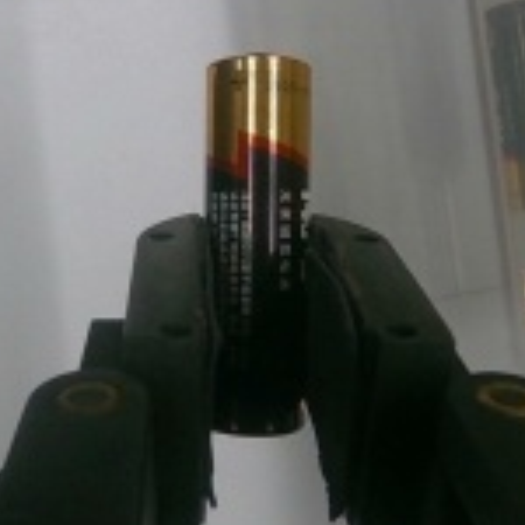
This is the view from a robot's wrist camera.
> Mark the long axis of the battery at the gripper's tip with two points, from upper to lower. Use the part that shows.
[262, 53] and [258, 432]
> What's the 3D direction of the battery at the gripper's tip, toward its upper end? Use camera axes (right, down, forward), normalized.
[0.01, -1.00, -0.04]
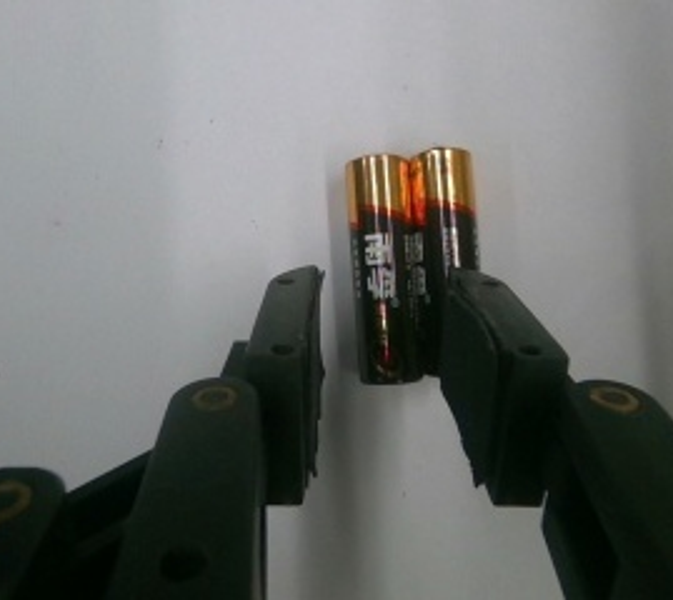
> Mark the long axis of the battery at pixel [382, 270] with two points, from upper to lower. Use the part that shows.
[374, 155] and [389, 382]
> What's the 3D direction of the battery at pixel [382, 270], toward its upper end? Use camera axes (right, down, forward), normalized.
[-0.06, -1.00, 0.05]
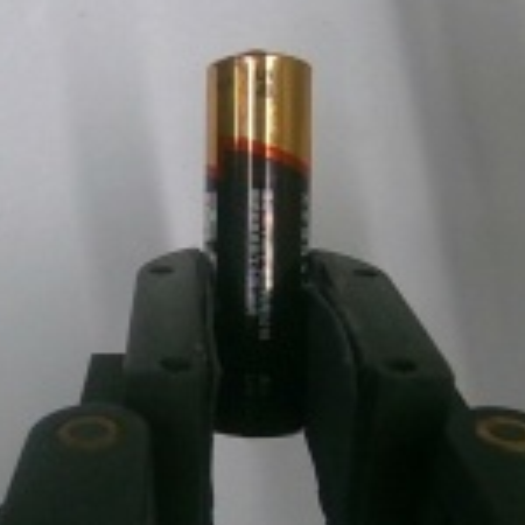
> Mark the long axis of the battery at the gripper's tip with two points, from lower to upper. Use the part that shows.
[260, 435] and [257, 53]
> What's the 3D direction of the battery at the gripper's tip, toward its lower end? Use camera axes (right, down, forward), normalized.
[0.01, 0.99, 0.13]
